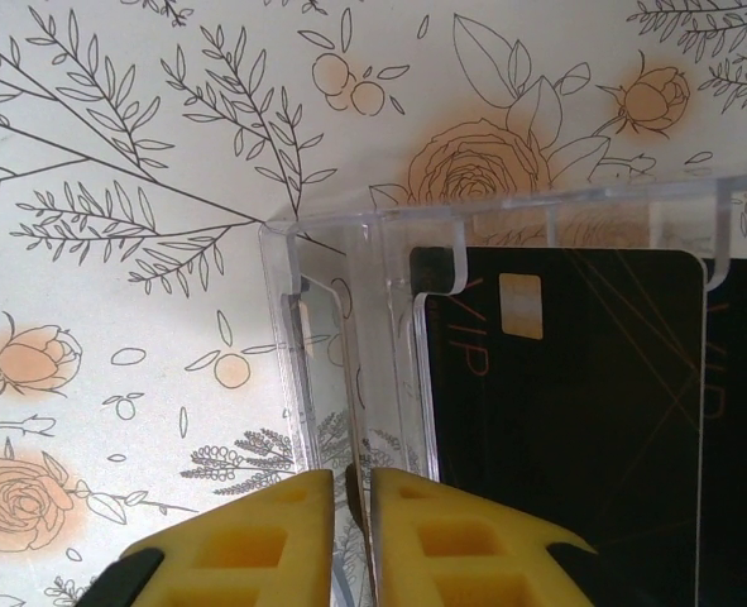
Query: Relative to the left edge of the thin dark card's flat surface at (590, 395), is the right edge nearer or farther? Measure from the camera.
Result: nearer
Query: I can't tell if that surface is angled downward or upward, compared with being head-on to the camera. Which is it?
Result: down
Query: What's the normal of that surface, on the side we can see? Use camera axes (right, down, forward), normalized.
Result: [-0.77, 0.20, -0.61]
